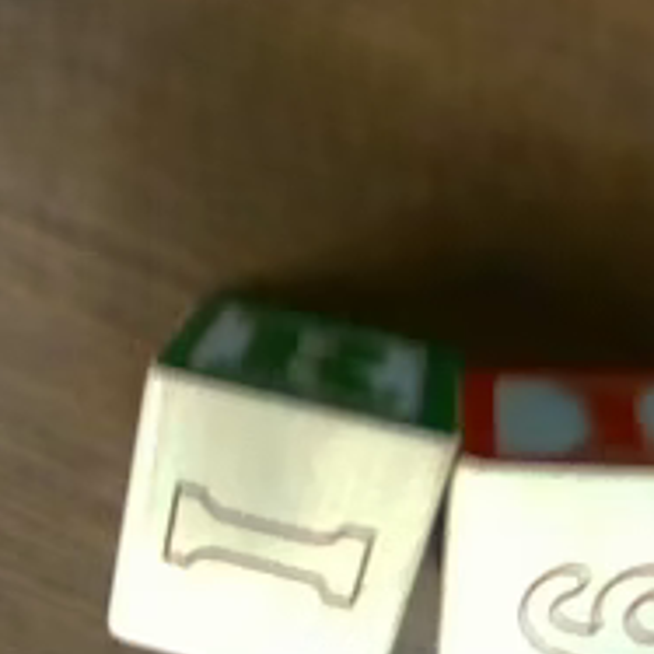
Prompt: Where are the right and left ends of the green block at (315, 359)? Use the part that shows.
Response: (462, 398) and (170, 321)

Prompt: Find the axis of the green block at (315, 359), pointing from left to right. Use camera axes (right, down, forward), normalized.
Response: (0.95, 0.25, -0.21)

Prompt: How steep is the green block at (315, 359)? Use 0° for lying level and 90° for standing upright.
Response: 10°

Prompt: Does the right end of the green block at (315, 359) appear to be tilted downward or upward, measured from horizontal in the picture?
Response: down

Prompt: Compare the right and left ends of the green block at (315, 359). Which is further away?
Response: left

